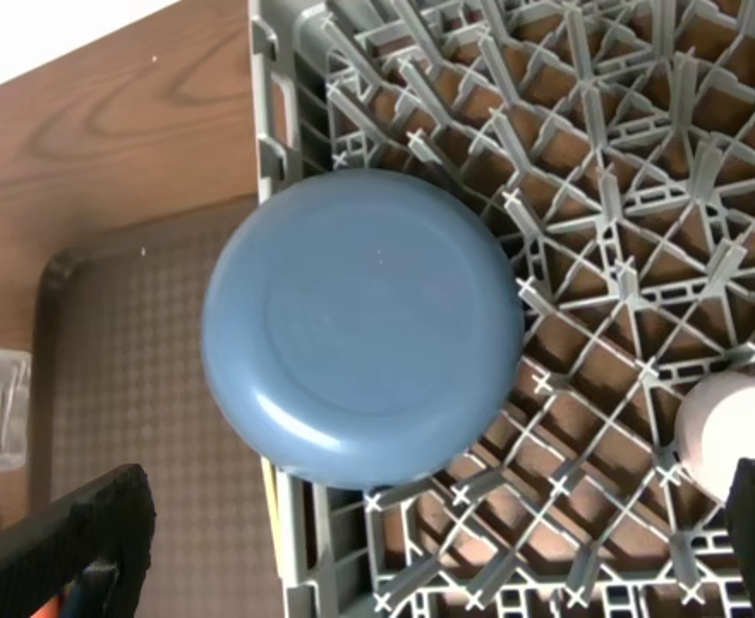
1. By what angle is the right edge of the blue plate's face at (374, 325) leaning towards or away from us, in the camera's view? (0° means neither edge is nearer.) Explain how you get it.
Normal (right, down, forward): x=-0.01, y=-0.20, z=-0.98
Result: 1° towards us
